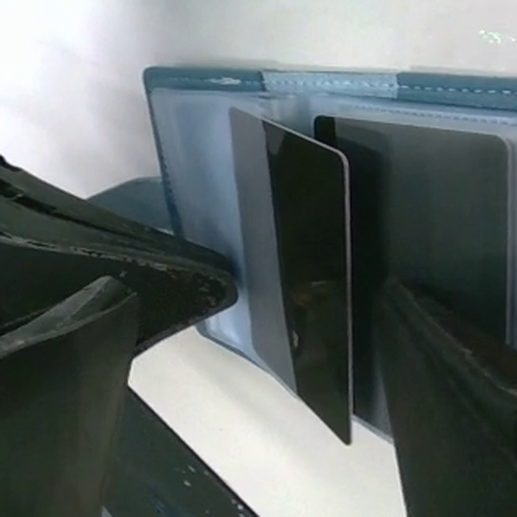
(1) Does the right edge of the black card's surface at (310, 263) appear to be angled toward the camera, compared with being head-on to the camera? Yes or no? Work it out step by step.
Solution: Normal (right, down, forward): (-0.76, 0.34, -0.55)
Result: yes
